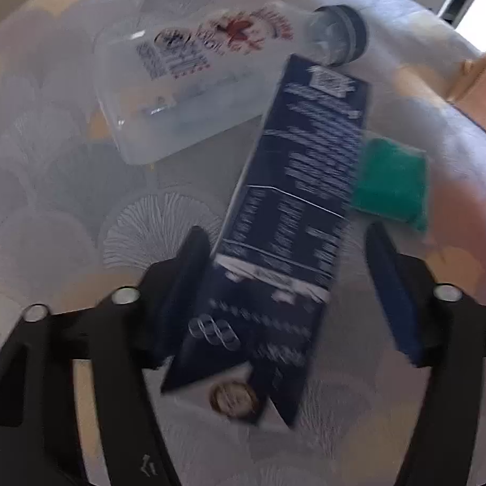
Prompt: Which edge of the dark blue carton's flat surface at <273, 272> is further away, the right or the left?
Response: the right edge

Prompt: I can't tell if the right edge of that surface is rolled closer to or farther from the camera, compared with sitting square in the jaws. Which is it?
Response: farther from the camera

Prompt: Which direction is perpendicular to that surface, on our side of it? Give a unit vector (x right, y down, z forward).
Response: (0.14, -0.21, -0.97)

